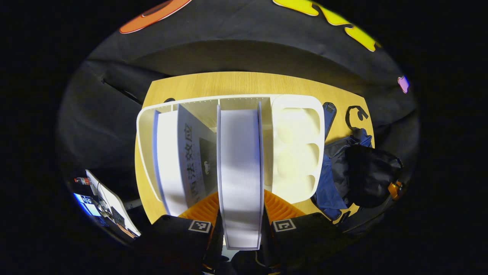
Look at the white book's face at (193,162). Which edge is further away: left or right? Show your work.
Normal (right, down, forward): [1.00, -0.09, -0.02]
Result: right
